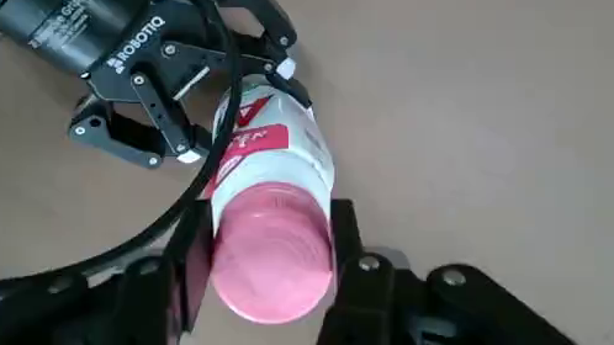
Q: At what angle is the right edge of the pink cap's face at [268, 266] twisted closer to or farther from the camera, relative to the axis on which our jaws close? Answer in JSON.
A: {"direction": "closer", "degrees": 2}
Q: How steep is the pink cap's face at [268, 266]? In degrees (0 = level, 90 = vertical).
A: 15 deg
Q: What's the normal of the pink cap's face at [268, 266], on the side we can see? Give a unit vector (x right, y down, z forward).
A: [-0.02, 0.05, -1.00]
